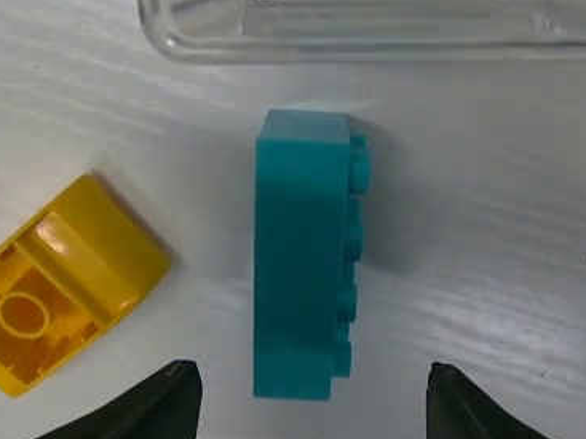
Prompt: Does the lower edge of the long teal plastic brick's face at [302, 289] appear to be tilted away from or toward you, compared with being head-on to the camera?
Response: away from me

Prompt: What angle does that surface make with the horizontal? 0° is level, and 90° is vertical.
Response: 0 degrees

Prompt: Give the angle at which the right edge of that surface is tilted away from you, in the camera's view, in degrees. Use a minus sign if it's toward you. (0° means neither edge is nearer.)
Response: -3

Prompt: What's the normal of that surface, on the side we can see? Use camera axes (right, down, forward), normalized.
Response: [-0.06, 0.34, -0.94]

